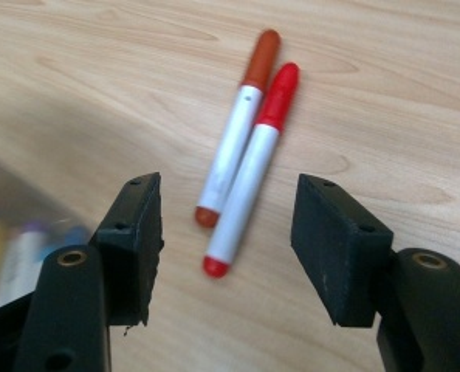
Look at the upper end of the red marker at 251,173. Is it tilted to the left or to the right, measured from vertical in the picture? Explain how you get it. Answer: Ends: upper 293,63; lower 212,276
Result: right
